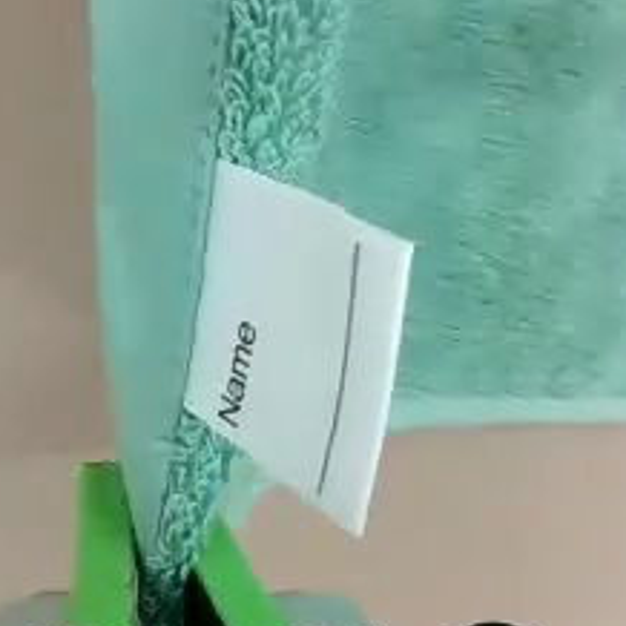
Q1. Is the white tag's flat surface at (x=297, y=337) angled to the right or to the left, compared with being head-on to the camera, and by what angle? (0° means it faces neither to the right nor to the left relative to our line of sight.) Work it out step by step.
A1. Normal (right, down, forward): [-0.60, 0.12, -0.79]
Result: 38 degrees left

